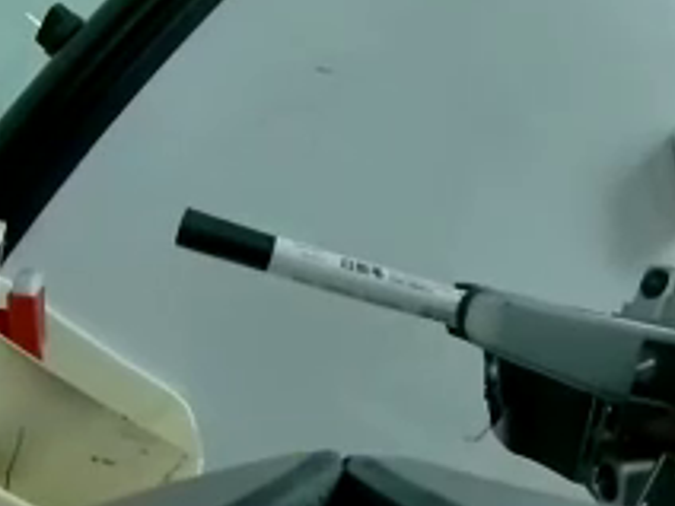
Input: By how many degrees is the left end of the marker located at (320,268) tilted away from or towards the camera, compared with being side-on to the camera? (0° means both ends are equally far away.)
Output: Towards by 5°
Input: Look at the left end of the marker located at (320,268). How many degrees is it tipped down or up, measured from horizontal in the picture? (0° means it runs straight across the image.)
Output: Up by 16°
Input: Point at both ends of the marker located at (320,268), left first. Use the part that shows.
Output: (179,225) and (461,308)
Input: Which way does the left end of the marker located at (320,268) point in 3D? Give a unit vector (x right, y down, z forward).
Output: (-0.95, -0.28, -0.11)
